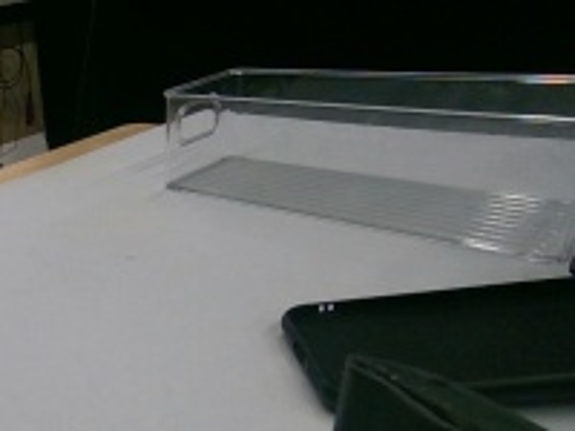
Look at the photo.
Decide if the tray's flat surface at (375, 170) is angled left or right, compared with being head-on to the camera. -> Left
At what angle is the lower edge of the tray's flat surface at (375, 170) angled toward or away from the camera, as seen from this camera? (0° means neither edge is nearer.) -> Away by 13 degrees
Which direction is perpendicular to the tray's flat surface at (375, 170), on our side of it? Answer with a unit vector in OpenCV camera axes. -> (-0.44, 0.26, -0.86)
